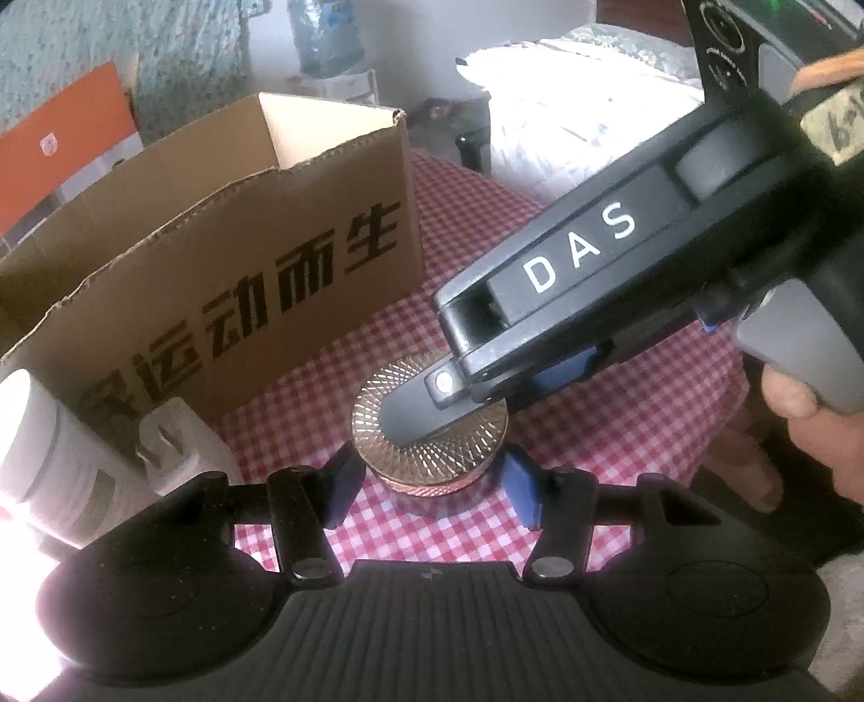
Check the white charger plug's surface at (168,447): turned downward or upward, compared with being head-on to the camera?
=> upward
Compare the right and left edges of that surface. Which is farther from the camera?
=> the left edge
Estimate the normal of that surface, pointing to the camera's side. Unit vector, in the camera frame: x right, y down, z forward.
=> x=-0.08, y=-0.64, z=-0.77
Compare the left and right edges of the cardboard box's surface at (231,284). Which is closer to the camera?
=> the left edge
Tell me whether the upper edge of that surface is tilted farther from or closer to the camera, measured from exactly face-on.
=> closer to the camera
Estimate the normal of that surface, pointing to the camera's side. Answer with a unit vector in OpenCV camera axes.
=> x=0.66, y=0.56, z=-0.50
